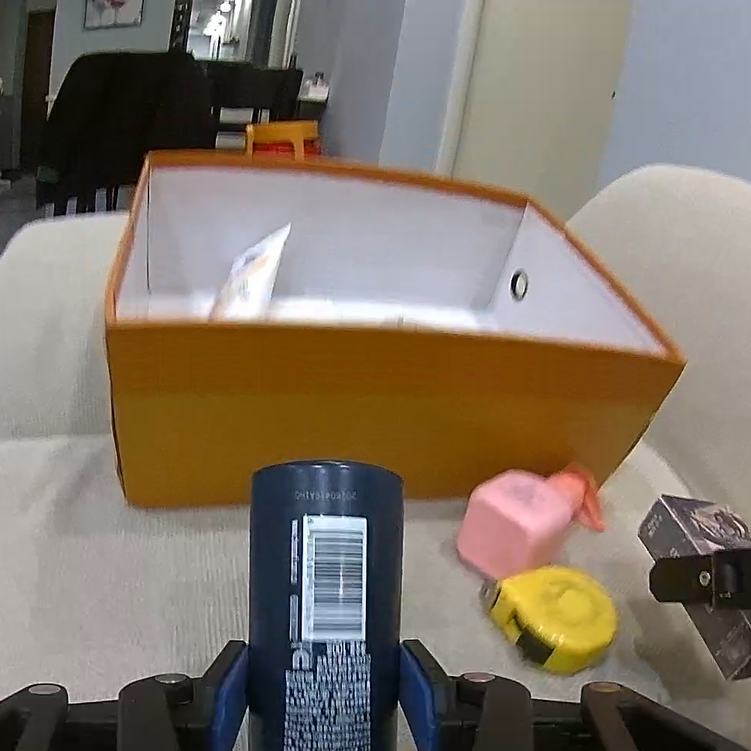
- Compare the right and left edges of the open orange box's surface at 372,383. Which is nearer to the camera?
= left
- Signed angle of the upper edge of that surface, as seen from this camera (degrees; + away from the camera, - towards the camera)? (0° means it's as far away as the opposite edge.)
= -41
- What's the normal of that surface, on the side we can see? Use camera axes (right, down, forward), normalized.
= (0.23, 0.63, -0.75)
